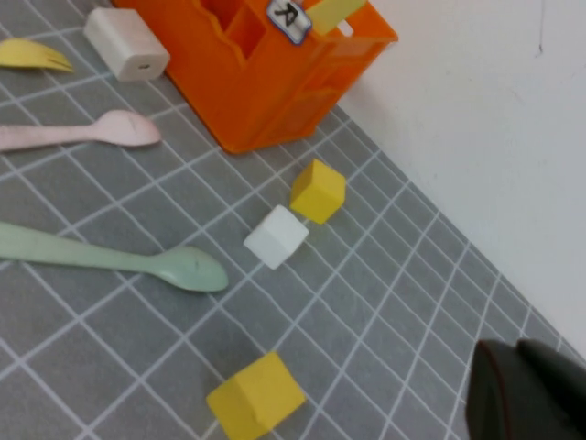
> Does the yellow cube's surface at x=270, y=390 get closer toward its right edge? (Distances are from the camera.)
no
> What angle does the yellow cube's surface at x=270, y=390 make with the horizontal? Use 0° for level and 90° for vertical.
1 degree
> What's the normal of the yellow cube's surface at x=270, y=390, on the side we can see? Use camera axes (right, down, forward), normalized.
[0.56, -0.56, -0.61]
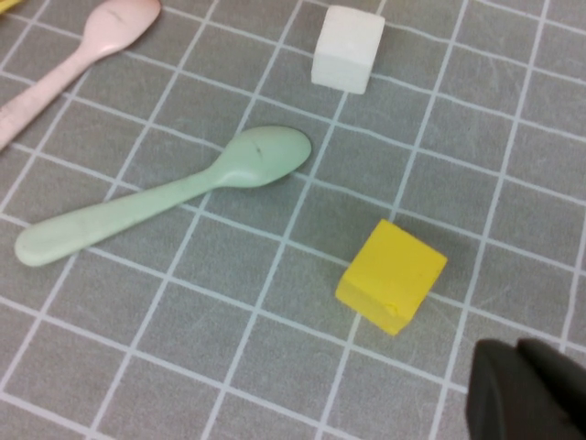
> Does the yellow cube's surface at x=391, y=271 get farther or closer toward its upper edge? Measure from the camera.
farther
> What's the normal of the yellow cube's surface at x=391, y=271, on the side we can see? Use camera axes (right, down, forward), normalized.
[0.03, -0.38, -0.92]
